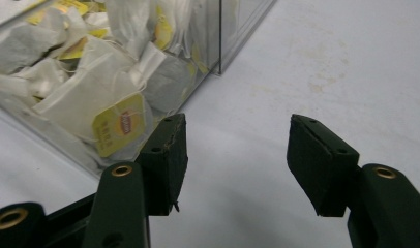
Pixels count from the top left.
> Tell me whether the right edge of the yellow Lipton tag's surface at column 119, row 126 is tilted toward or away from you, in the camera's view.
Away.
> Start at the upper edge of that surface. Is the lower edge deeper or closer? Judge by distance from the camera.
Deeper.
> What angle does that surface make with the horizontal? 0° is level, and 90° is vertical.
87 degrees.
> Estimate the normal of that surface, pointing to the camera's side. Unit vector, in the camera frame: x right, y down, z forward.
x=0.83, y=0.39, z=-0.40
